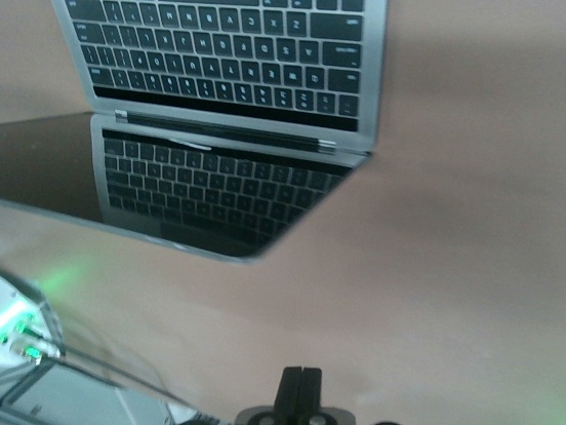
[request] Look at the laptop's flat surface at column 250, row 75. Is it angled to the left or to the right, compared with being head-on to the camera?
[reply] left
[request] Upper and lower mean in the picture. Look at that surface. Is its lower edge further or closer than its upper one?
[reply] further
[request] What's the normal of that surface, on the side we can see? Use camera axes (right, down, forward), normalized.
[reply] [-0.42, 0.50, -0.76]
